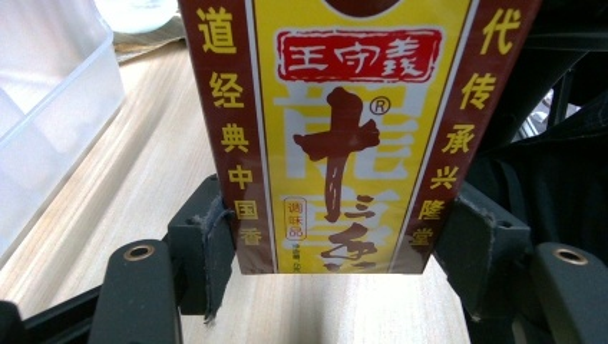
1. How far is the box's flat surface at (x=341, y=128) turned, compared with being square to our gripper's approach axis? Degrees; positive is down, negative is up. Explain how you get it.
Normal (right, down, forward): (-0.01, 0.64, -0.76)
Fingers: (0.00, -0.30, 0.95)
Result: 23
